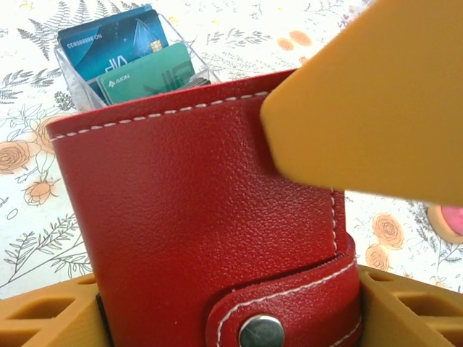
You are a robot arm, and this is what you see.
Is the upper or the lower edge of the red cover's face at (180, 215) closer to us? Upper
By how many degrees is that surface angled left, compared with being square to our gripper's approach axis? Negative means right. -6
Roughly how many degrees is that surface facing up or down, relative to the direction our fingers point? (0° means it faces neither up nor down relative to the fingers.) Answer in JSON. {"direction": "up", "degrees": 18}
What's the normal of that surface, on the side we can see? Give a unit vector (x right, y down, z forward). [0.09, 0.13, -0.99]
